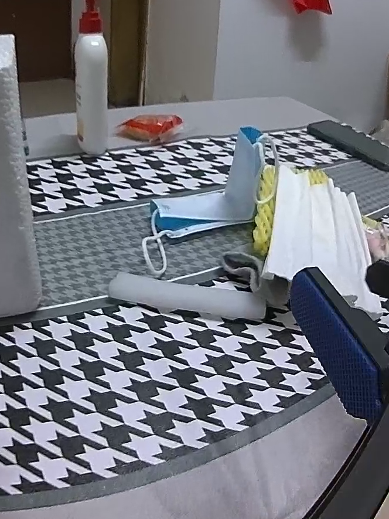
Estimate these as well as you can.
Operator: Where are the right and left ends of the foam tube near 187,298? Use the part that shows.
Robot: 266,309 and 109,283
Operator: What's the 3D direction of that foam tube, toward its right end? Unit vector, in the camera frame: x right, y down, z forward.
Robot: (0.99, 0.16, -0.01)
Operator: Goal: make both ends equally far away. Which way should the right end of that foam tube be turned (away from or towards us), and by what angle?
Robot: Turn it 1° away from us.
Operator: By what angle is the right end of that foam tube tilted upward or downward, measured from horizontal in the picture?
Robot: 9° downward.
